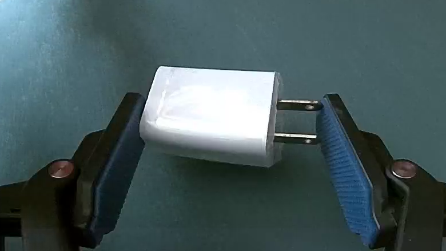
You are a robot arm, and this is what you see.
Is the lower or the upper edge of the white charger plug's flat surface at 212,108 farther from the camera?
the upper edge
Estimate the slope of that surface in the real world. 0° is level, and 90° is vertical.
1 deg
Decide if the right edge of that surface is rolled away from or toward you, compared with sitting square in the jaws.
toward me
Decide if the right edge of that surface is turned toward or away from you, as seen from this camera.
toward me
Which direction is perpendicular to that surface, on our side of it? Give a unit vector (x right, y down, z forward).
x=-0.17, y=-0.37, z=-0.91
